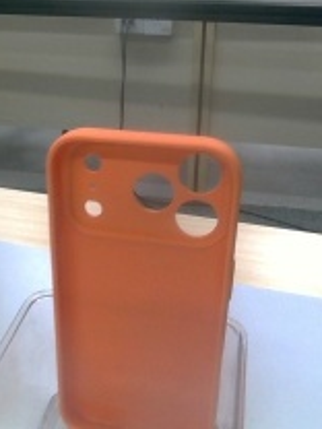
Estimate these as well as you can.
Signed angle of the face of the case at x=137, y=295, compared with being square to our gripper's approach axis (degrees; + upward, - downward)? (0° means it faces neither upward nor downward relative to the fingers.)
-1
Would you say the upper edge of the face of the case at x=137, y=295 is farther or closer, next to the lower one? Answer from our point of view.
closer
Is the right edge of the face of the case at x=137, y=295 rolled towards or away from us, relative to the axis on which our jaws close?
towards
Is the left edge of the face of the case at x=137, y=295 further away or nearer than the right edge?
further away
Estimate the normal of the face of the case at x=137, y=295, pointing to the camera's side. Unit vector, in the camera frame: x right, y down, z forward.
[-0.14, 0.37, -0.92]
